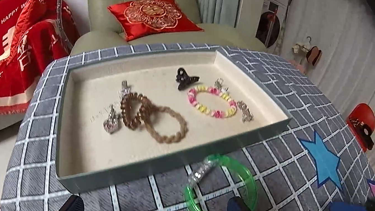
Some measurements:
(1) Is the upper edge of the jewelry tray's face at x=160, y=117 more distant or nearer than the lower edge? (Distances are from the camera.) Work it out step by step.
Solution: Normal (right, down, forward): [0.15, -0.77, -0.62]
Result: more distant
